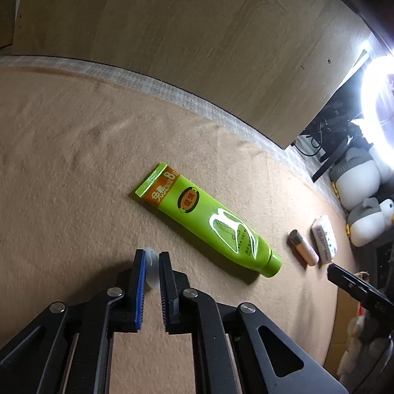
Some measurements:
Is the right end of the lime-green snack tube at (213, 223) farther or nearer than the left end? farther
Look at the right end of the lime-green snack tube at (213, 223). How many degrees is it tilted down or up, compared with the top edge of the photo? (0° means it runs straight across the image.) 37° down
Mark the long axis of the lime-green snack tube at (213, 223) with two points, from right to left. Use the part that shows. (276, 273) and (147, 174)
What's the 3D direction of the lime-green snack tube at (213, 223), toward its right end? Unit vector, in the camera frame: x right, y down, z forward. (0.80, 0.59, 0.08)
